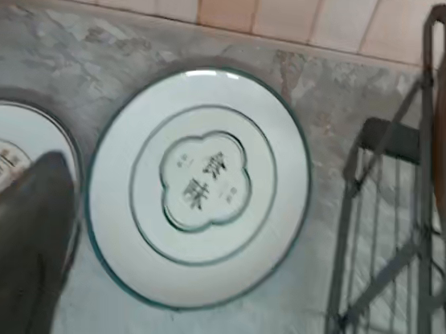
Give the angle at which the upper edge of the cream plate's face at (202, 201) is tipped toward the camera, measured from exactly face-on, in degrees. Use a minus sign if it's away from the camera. -21
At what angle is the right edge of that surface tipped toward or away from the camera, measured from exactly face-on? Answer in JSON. {"direction": "away", "degrees": 3}
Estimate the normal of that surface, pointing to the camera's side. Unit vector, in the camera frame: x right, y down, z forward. (0.08, -0.40, -0.91)
